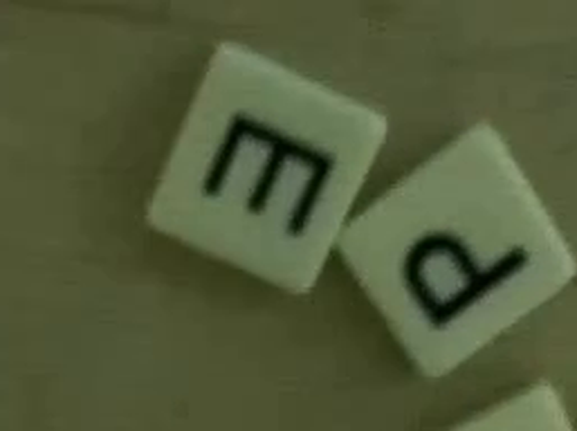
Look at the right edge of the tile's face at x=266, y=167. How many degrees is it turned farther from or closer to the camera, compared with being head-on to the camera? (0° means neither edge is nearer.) 7 degrees farther from the camera
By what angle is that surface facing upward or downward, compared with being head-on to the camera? 5 degrees downward
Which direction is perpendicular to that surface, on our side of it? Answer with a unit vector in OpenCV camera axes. (0.14, 0.11, -0.98)
